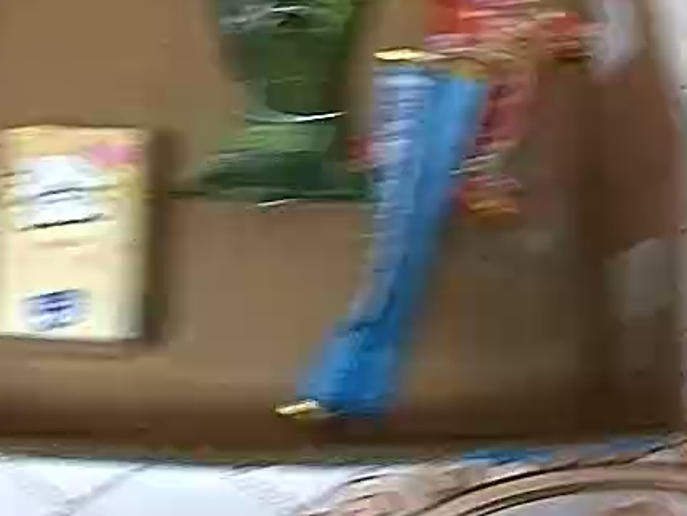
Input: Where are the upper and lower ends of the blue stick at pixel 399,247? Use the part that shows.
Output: 444,71 and 352,422
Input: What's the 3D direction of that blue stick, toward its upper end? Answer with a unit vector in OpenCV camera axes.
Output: (0.25, -0.97, -0.05)
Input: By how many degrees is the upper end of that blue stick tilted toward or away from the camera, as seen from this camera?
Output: 2 degrees toward
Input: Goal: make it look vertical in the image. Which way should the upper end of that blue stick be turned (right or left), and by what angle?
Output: Turn it 15 degrees left
